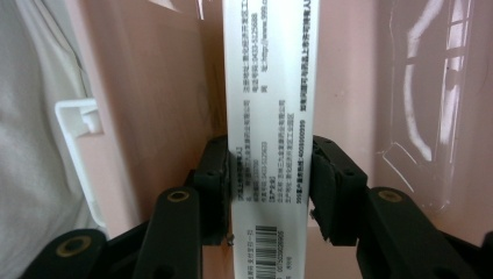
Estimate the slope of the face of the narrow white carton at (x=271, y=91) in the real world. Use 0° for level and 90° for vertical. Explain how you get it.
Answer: Normal (right, down, forward): (-0.03, 0.32, -0.95)
Up: (-0.16, 0.30, -0.94)
Result: 7°.
